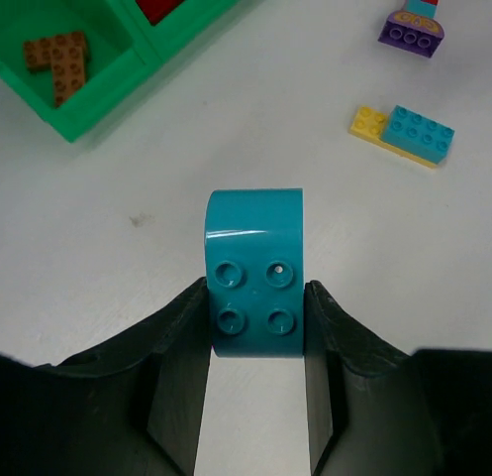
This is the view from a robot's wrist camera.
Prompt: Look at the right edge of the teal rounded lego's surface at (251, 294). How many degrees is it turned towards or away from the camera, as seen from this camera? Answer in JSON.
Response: {"direction": "towards", "degrees": 6}

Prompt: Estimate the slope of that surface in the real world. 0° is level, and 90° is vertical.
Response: 32°

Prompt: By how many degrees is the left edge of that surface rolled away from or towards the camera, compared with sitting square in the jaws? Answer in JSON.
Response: {"direction": "away", "degrees": 3}

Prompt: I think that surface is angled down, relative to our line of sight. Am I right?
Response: yes

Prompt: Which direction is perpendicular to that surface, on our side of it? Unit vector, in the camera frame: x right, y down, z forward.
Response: [-0.12, 0.29, -0.95]

